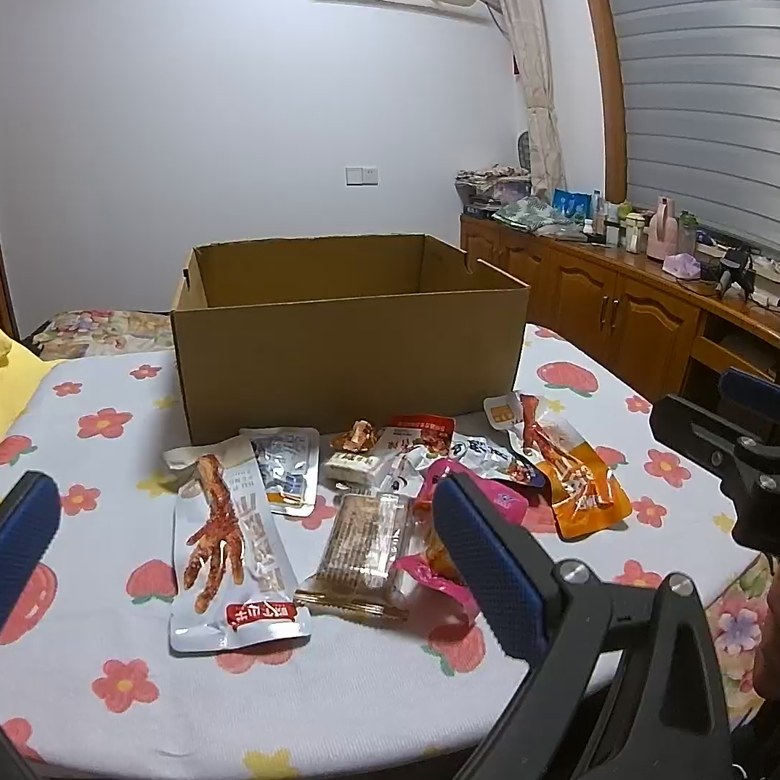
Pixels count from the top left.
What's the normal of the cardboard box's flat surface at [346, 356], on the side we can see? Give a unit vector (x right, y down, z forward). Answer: (0.33, 0.53, -0.78)
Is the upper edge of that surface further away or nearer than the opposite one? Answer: Nearer
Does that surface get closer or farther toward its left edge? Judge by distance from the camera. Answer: Closer
